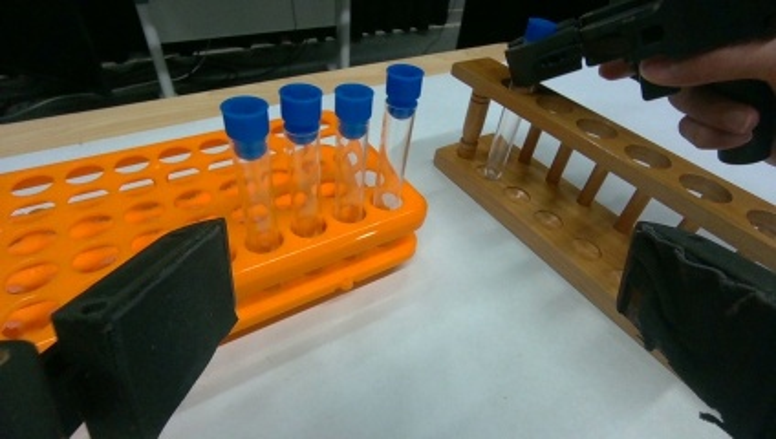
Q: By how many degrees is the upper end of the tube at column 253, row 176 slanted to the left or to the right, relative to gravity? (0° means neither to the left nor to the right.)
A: 2 deg right
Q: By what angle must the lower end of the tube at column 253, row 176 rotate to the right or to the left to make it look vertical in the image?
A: Turn it 7 deg left
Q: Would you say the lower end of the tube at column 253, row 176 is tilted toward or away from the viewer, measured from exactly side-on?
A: Away
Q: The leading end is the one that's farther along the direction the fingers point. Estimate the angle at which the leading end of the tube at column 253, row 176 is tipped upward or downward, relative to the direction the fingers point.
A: 63 deg down
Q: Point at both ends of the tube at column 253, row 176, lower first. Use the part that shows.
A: column 263, row 252 and column 243, row 96
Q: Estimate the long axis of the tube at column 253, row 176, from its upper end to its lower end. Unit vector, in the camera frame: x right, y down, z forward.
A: [-0.13, 0.71, 0.69]
